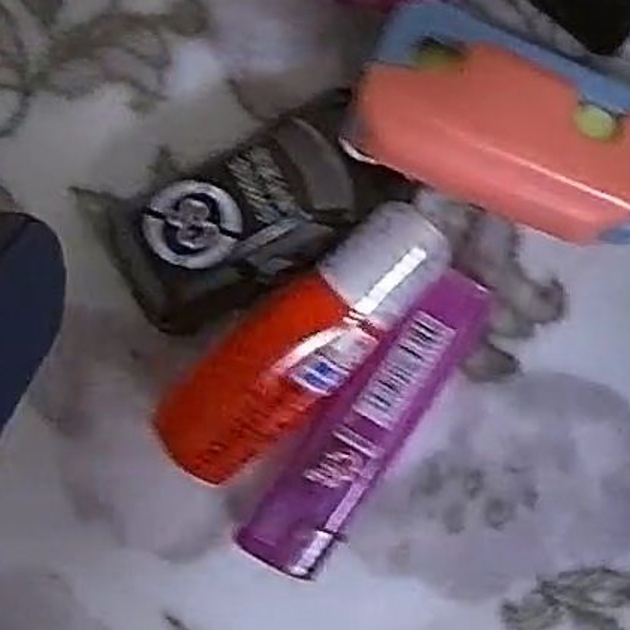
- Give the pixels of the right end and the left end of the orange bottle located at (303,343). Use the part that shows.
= (429,221) and (174,461)
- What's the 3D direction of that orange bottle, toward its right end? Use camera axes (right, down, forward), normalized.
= [0.71, -0.70, -0.08]
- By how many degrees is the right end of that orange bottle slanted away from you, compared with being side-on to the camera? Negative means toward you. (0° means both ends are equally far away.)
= -6
